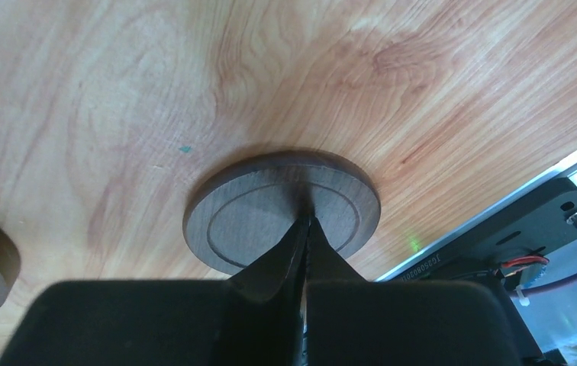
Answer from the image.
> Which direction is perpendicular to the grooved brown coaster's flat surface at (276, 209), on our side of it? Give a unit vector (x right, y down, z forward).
x=0.10, y=0.69, z=-0.71
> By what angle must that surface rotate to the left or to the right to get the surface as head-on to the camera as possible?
turn it to the left by 7°
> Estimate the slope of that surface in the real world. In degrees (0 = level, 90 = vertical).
2°
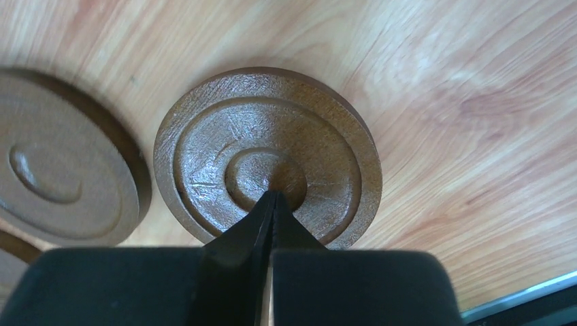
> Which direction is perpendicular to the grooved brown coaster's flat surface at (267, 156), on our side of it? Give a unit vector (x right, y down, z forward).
x=-0.11, y=0.49, z=-0.87
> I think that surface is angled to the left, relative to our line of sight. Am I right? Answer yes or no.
yes
